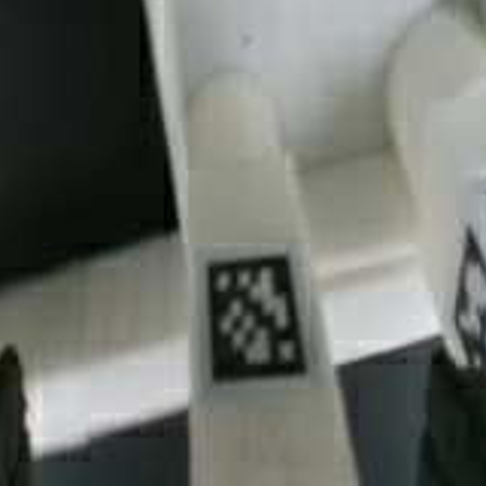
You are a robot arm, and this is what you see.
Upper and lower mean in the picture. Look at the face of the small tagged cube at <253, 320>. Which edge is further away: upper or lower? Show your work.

Normal (right, down, forward): [-0.03, -0.73, -0.69]
Result: upper

